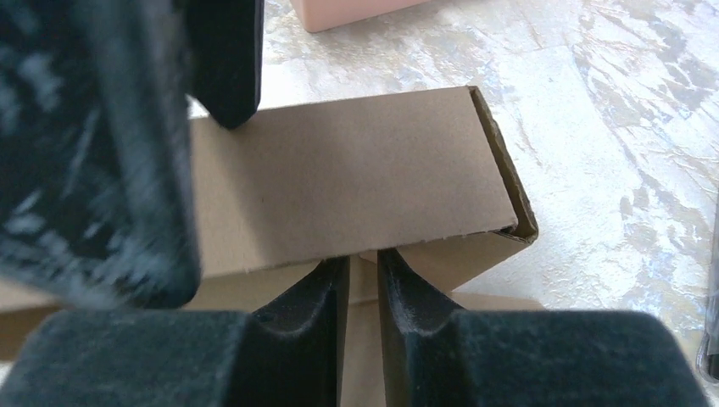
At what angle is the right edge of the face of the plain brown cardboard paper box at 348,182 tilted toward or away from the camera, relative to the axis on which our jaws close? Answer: 3° away.
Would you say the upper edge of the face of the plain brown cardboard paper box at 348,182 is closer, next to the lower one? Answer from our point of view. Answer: No.
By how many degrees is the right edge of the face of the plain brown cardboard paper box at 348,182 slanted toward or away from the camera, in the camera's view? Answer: 0°.
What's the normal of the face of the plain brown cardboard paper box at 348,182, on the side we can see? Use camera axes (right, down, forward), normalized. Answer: [0.03, -0.39, -0.92]
